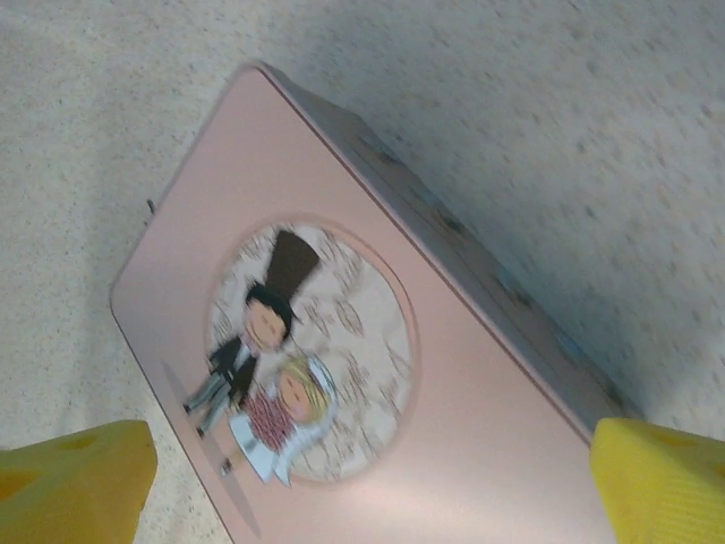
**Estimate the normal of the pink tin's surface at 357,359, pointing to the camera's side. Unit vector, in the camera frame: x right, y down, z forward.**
(-0.53, 0.03, -0.85)

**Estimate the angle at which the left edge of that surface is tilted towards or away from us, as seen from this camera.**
33 degrees away from us.

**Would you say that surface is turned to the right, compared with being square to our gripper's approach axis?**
No.

